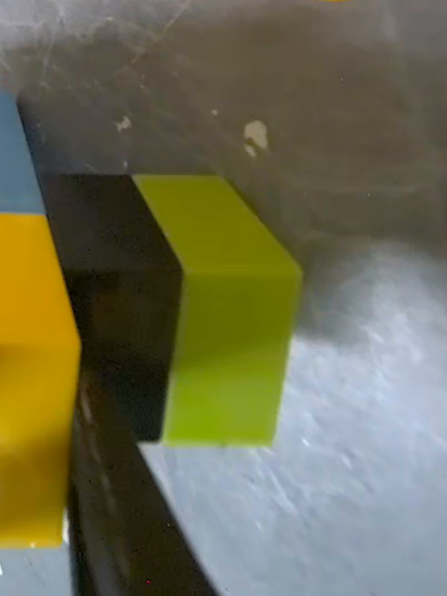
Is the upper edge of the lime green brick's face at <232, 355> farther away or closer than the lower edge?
closer
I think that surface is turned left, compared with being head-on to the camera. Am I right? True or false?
false
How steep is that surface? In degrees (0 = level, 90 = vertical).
52°
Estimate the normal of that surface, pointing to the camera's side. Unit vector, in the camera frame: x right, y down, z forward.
x=0.39, y=0.48, z=-0.79
